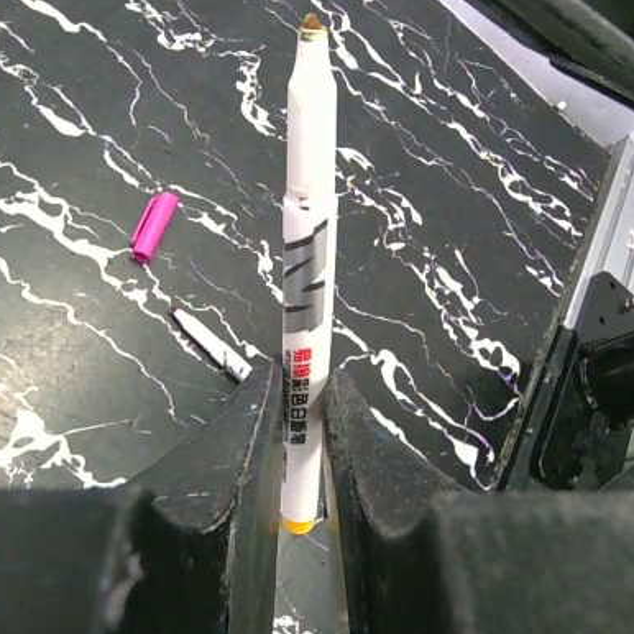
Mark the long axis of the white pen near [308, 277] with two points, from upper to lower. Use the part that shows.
[318, 15] and [298, 533]
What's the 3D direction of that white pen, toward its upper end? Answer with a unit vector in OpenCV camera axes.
(0.04, -0.85, -0.52)
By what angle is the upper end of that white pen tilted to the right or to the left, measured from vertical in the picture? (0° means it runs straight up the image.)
Right by 2 deg.
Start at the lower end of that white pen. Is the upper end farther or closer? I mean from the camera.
Closer.
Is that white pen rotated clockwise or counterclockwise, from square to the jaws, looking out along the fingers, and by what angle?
CW by 2 deg.
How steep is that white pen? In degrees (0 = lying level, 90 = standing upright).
47 deg.
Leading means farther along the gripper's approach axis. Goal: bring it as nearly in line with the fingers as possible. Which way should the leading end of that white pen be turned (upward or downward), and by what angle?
Turn it down by 70 deg.
